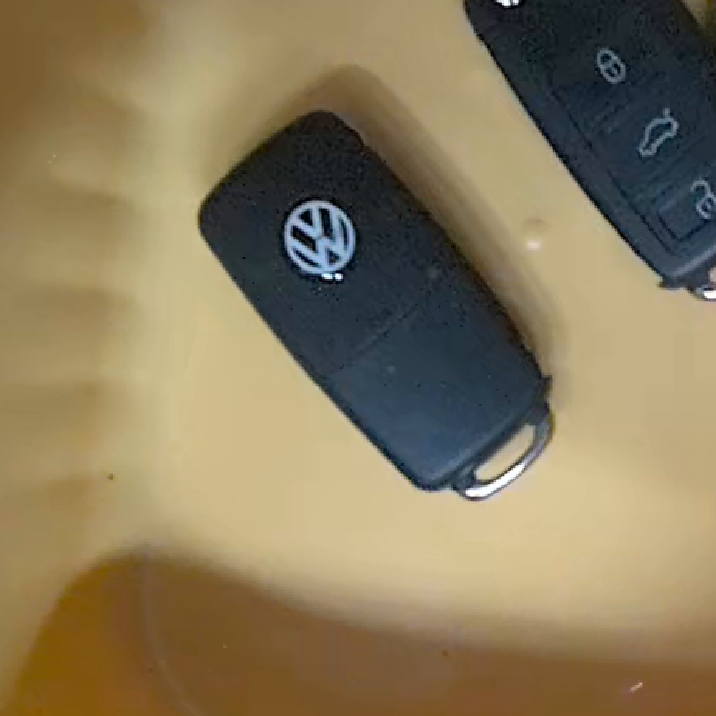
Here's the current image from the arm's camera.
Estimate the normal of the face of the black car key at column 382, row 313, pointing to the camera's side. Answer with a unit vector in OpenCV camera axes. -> x=-0.17, y=0.01, z=-0.98
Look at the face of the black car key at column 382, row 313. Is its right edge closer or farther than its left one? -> closer
